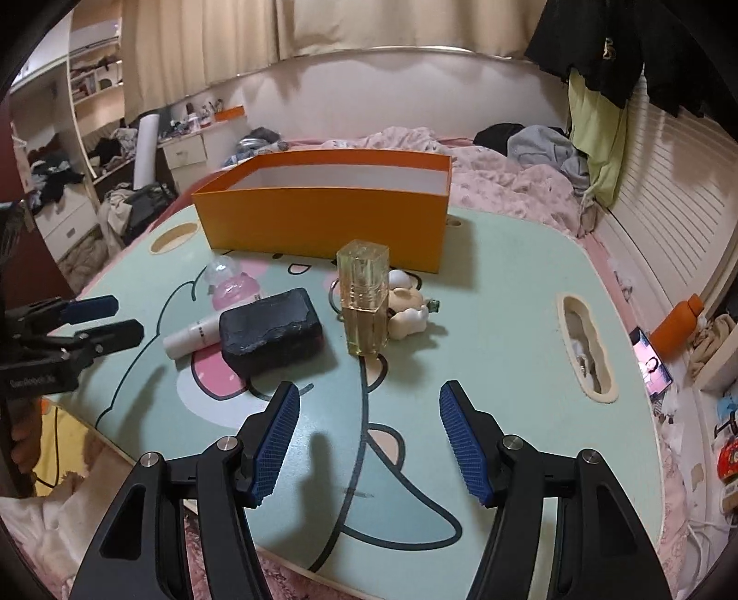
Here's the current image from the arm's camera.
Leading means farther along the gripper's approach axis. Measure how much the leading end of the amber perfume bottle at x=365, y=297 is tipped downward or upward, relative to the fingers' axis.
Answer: down by 64°
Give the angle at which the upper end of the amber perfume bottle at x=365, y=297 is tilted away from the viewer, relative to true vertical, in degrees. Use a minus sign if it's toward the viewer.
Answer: 4
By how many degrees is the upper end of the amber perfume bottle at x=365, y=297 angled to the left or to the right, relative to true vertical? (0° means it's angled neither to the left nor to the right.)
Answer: 0°
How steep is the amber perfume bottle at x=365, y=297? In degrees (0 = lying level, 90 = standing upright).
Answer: 86°
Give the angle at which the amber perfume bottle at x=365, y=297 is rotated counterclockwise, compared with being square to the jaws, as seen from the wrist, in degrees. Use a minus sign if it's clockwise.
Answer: 2
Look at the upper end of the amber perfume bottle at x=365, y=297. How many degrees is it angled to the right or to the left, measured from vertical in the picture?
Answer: left by 2°
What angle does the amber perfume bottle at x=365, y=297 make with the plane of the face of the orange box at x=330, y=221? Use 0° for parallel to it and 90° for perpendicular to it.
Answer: 7°
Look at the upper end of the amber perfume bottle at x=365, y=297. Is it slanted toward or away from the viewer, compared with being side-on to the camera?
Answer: toward
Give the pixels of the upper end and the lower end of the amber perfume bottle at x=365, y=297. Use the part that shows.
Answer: x=362, y=239 and x=367, y=356
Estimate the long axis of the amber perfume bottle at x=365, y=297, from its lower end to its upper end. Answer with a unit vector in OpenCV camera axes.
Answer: x=-0.02, y=-0.79, z=-0.62
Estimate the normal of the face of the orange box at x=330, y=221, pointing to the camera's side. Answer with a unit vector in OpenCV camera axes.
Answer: x=-0.26, y=0.70, z=-0.67
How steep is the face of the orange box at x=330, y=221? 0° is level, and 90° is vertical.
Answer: 87°
